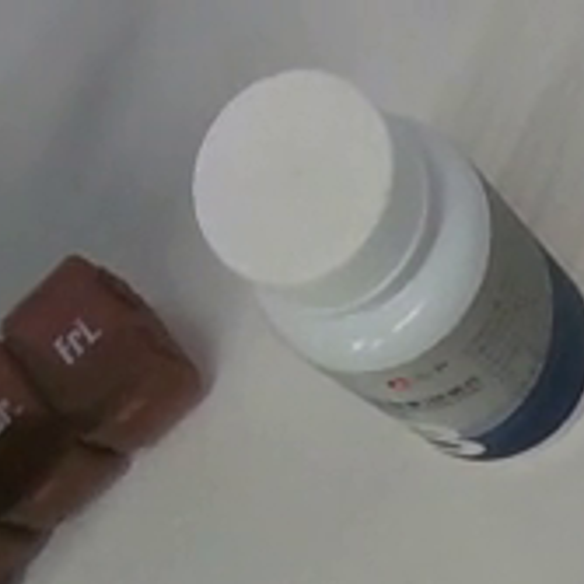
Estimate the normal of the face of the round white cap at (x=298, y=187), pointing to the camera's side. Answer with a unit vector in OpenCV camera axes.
[-0.51, -0.34, -0.79]
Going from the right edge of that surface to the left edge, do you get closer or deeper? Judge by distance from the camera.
deeper
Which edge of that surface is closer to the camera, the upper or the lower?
the lower edge
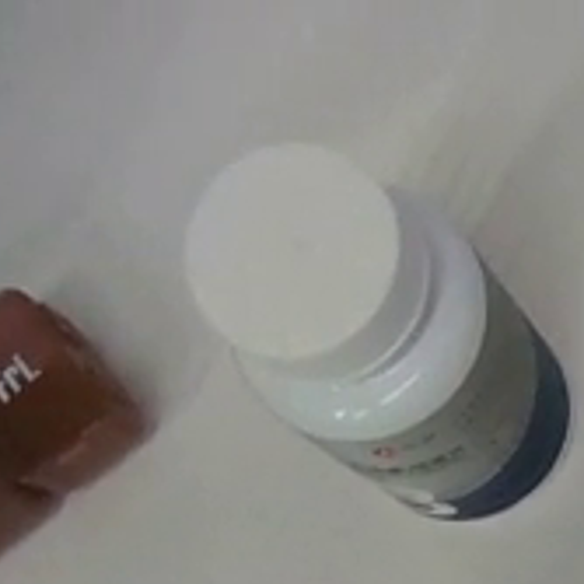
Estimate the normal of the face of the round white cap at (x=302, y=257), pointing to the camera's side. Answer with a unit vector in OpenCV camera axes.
[-0.42, -0.35, -0.84]
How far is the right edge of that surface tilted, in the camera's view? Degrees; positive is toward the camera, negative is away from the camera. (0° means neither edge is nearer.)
26
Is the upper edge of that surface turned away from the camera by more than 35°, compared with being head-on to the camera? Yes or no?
no
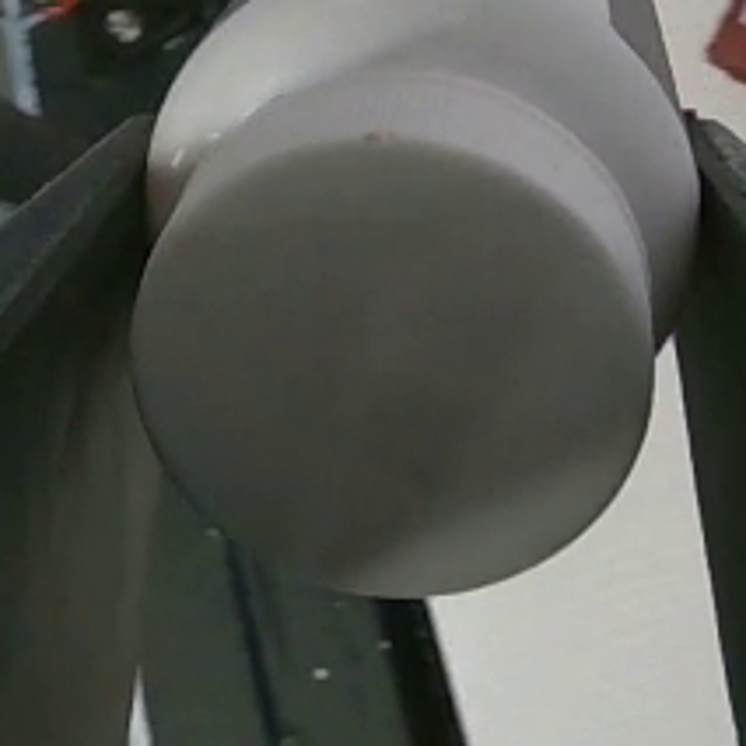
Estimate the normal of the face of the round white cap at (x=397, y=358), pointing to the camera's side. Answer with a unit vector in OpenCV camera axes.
[-0.12, 0.54, -0.83]
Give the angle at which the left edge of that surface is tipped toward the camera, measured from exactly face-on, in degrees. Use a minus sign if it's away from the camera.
-7
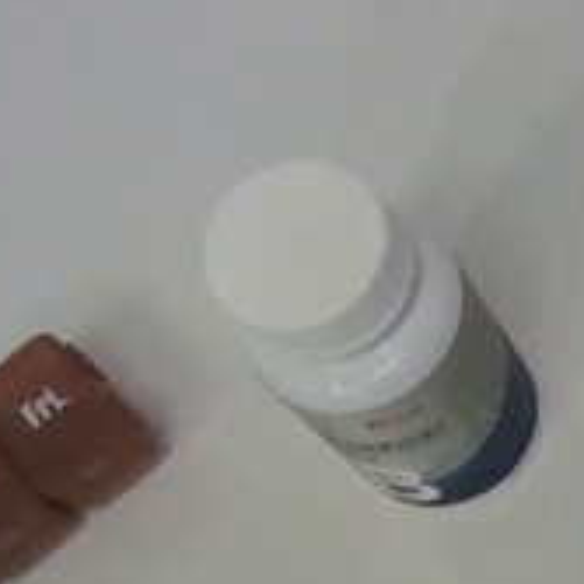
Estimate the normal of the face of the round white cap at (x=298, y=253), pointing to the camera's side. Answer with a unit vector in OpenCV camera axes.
[-0.41, -0.44, -0.80]
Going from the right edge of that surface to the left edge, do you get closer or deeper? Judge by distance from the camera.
deeper
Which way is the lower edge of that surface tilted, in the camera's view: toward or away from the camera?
toward
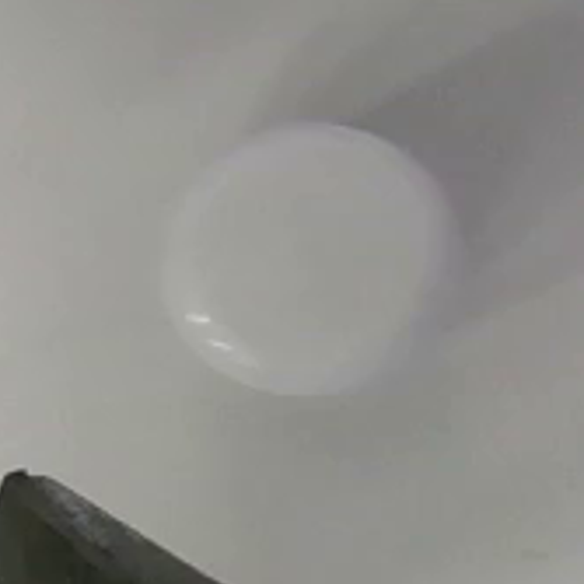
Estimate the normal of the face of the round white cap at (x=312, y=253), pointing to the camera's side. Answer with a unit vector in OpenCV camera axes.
[0.01, 0.00, -1.00]
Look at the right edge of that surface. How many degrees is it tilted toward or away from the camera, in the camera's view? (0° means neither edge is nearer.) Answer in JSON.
{"direction": "away", "degrees": 1}
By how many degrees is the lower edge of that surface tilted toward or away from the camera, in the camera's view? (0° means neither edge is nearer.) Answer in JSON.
{"direction": "toward", "degrees": 1}
